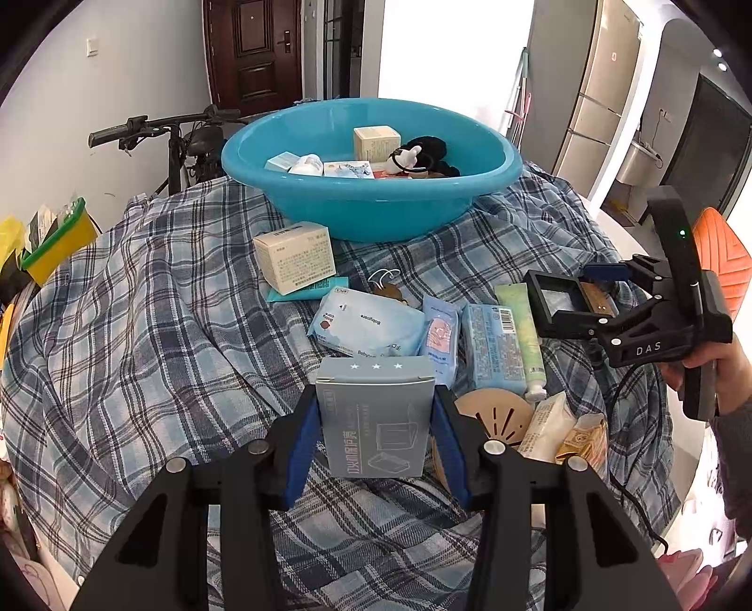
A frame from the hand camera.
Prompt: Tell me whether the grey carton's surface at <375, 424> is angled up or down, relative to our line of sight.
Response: Down.

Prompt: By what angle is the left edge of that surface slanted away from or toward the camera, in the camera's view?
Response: Toward the camera by 1°.

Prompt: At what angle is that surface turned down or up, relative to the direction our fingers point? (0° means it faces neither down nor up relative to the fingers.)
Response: Down by 5°.

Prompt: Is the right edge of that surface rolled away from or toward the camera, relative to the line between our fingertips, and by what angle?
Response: 0°.

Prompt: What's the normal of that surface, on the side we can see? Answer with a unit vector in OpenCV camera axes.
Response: [0.01, 0.30, -0.95]

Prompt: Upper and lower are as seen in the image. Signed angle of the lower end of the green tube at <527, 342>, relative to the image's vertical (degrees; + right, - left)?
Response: 13

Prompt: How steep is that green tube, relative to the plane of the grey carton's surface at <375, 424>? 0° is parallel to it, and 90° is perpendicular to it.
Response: 61°.

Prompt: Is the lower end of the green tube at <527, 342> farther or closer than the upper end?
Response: Closer.

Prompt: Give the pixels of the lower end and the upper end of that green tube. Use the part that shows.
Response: <539, 404> and <511, 281>

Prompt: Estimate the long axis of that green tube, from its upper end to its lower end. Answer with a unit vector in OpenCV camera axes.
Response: [-0.13, 0.71, -0.69]

